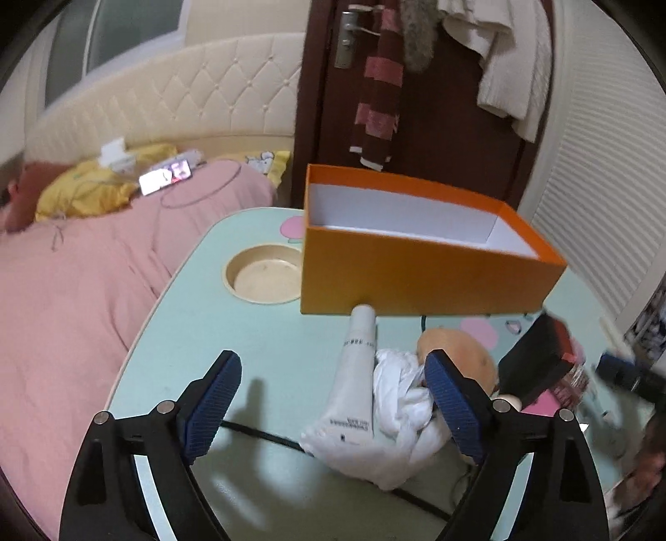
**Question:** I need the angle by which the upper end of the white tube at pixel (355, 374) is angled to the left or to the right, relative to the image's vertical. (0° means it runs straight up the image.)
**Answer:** 8° right.

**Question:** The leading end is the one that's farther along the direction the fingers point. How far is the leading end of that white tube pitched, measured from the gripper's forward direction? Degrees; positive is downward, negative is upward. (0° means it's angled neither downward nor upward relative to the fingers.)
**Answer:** -17

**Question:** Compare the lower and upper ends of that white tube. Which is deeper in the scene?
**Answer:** Upper.

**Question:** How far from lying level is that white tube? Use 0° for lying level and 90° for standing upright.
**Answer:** 6°.

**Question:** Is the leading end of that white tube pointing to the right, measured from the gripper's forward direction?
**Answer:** Yep.

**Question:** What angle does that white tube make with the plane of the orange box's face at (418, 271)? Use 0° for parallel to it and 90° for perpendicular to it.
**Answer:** 73°.

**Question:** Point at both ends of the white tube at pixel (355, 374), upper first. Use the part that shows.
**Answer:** (364, 304) and (344, 442)

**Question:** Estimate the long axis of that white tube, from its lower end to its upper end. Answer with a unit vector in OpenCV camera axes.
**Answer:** (0.17, -0.49, 0.86)

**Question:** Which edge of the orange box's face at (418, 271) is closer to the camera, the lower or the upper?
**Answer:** Upper.

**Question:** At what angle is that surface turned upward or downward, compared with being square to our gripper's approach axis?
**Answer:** 28° down.

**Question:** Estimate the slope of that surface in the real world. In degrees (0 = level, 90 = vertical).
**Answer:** 87°.

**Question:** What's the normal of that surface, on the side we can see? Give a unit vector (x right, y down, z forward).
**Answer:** (0.07, 0.65, -0.76)

